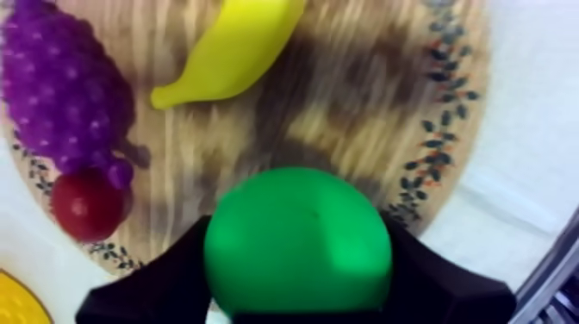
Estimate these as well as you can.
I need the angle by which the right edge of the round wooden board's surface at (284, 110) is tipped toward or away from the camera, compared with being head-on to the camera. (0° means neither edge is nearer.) Toward the camera by 5 degrees.
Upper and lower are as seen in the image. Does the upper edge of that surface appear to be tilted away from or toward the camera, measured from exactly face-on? Toward the camera.
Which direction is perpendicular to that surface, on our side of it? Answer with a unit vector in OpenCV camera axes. (-0.07, 0.36, -0.93)
